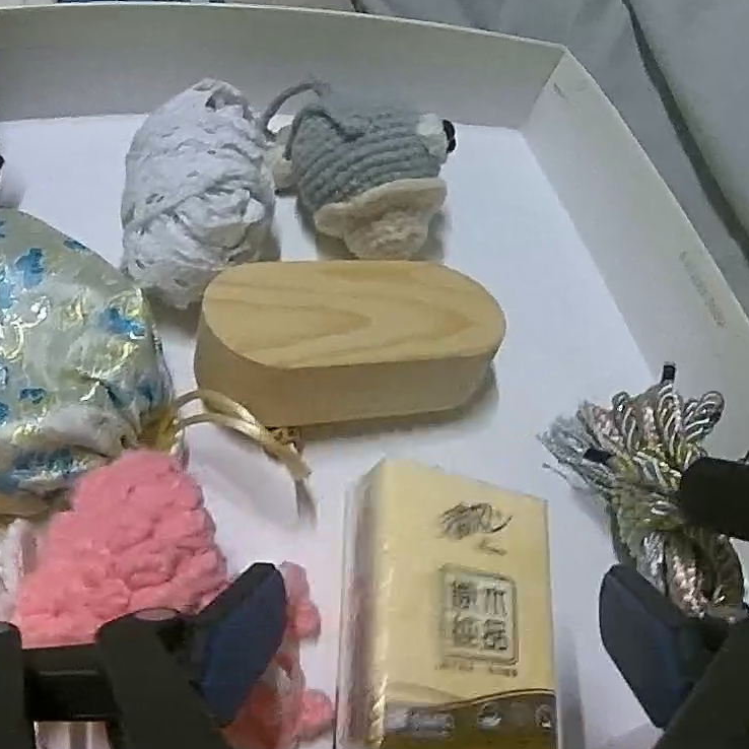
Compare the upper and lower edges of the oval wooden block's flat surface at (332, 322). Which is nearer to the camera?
Lower.
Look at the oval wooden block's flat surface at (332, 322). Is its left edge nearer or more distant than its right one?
Nearer.
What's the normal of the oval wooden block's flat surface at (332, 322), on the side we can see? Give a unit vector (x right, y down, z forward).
[0.29, -0.64, -0.71]
